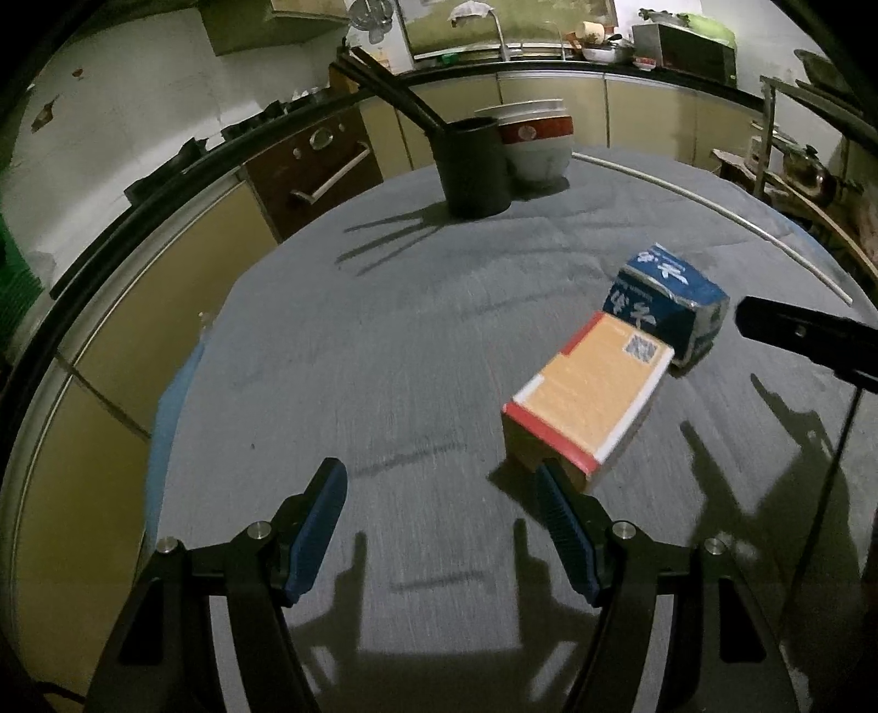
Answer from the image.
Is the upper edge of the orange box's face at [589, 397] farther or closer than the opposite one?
farther
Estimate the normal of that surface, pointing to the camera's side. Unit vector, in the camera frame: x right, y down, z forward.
x=-0.19, y=-0.66, z=-0.73
